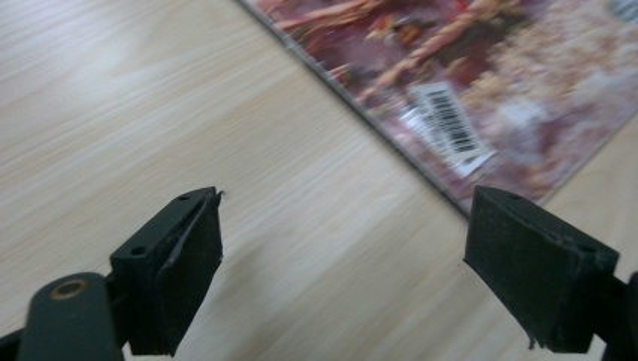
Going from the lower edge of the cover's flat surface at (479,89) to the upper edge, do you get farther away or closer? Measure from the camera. Farther away
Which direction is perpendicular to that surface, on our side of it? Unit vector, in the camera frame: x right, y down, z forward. (0.03, -0.46, -0.89)
